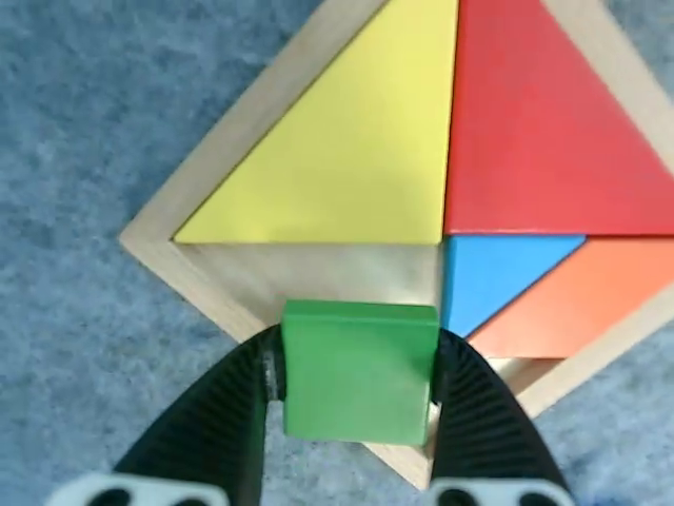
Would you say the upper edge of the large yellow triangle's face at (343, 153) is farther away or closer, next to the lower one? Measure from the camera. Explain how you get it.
Normal (right, down, forward): x=-0.06, y=0.35, z=-0.93
Result: closer
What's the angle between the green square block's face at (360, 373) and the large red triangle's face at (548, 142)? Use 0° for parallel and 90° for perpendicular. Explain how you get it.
Normal (right, down, forward): x=-0.08, y=0.34, z=-0.94
Other normal: x=-0.03, y=0.34, z=-0.94
Result: 3 deg
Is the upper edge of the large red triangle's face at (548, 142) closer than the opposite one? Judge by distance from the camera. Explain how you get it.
Normal (right, down, forward): x=-0.03, y=0.34, z=-0.94
Result: yes
